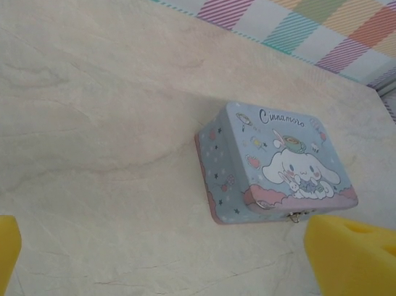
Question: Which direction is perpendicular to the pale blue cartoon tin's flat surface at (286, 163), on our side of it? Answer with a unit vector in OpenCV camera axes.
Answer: (0.52, -0.44, -0.73)

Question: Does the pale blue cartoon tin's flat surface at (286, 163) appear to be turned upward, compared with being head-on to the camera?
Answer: Yes

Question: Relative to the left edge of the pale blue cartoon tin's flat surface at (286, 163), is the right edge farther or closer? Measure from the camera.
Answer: Farther

